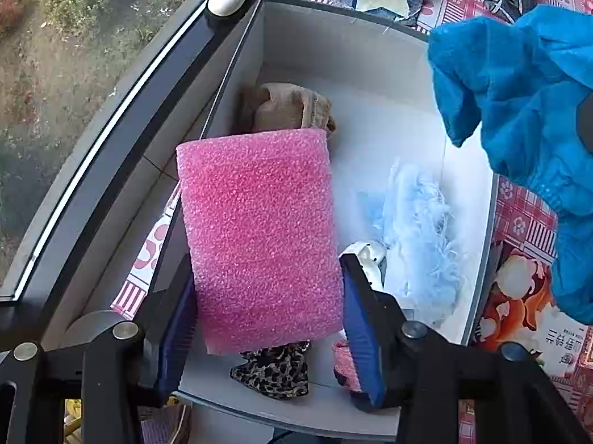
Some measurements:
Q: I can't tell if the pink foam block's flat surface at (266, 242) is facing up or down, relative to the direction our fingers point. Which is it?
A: Up
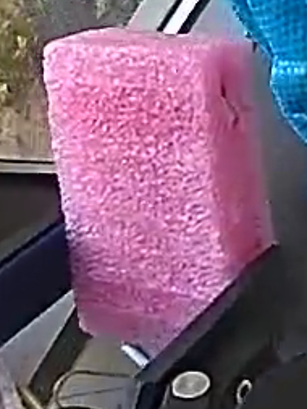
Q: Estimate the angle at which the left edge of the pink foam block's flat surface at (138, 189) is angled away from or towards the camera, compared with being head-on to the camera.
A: Away by 42 degrees
